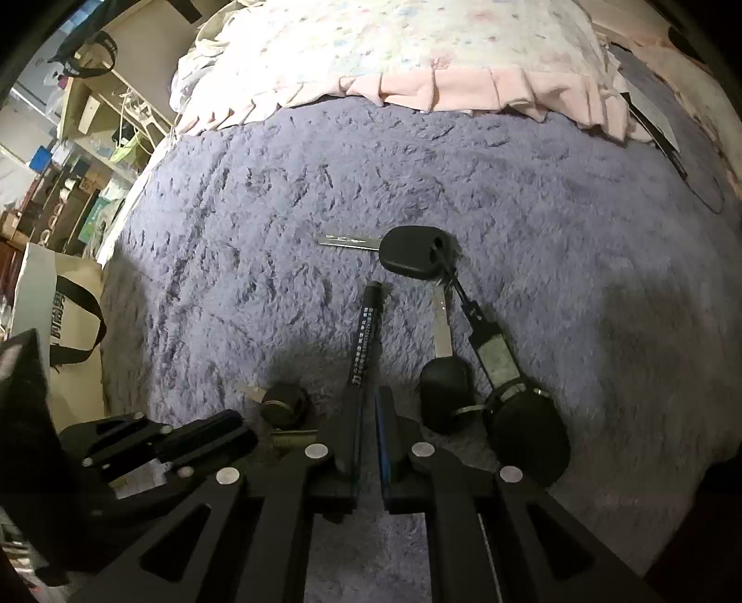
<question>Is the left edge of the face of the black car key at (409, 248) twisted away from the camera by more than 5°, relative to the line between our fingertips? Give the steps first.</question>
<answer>Normal (right, down, forward): [-0.32, -0.35, -0.88]
Line between the fingertips: [1.00, 0.00, 0.02]
Result: yes</answer>
